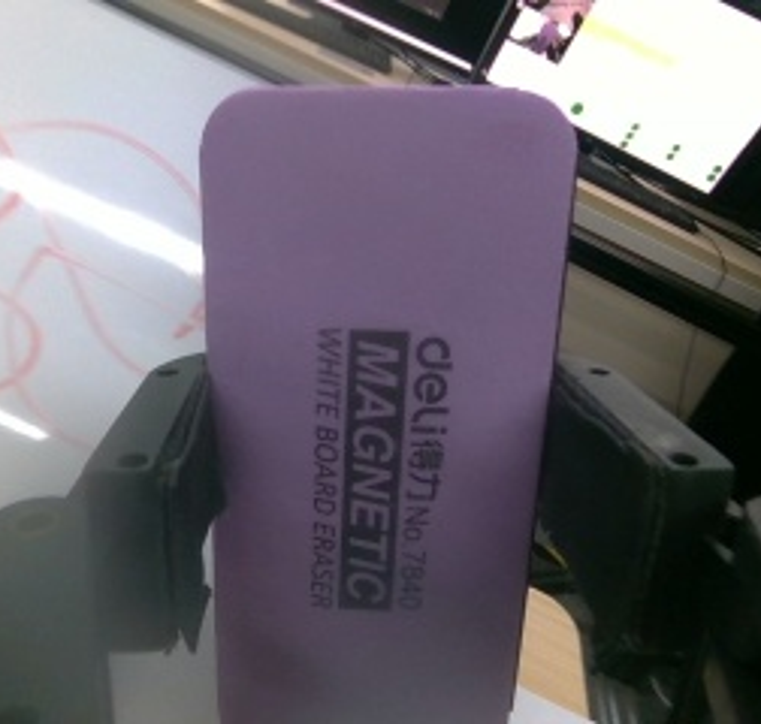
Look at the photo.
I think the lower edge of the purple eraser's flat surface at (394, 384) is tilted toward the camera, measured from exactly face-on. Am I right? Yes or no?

No

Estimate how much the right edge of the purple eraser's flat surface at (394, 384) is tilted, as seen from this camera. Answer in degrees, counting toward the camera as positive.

-2

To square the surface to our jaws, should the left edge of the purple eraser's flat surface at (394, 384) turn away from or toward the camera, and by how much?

Turn it toward the camera by 4°

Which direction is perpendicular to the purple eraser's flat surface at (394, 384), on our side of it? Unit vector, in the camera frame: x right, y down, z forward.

(0.02, 0.23, -0.97)

